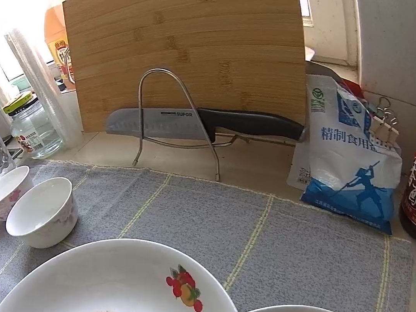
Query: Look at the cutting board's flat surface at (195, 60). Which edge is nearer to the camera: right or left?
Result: Right
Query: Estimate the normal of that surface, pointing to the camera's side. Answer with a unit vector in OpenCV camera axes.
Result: [-0.40, 0.27, -0.88]
